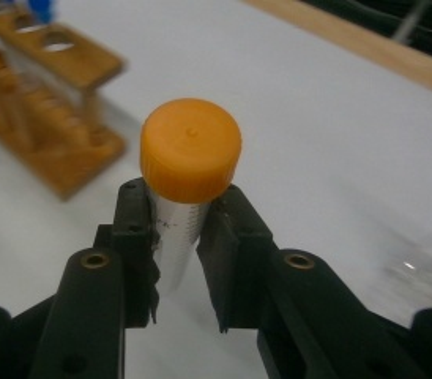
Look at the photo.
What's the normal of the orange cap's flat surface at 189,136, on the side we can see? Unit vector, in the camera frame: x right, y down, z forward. (0.20, -0.45, -0.87)
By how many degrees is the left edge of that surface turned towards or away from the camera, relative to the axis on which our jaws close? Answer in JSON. {"direction": "none", "degrees": 0}
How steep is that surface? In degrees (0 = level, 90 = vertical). 8°
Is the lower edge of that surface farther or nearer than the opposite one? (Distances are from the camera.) nearer
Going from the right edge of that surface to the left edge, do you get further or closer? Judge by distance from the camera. closer
